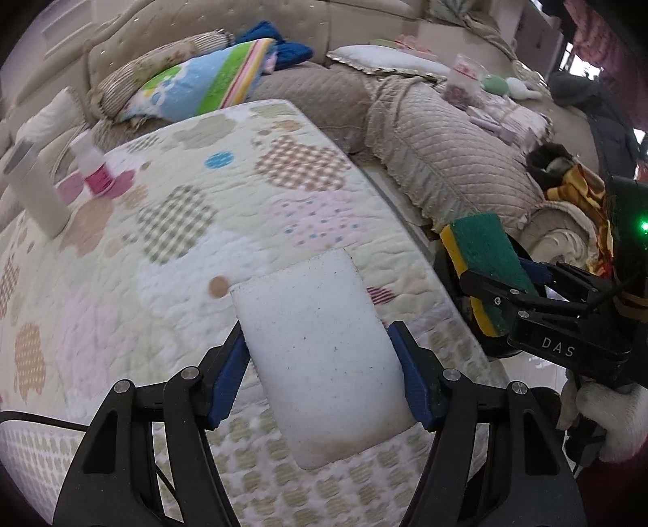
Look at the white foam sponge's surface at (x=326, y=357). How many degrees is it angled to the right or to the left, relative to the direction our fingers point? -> left by 2°
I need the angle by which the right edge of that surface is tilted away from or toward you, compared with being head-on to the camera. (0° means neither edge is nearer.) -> away by 1°
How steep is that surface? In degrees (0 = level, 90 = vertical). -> 11°
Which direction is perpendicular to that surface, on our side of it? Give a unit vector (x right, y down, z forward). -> (0.00, -0.39, -0.92)
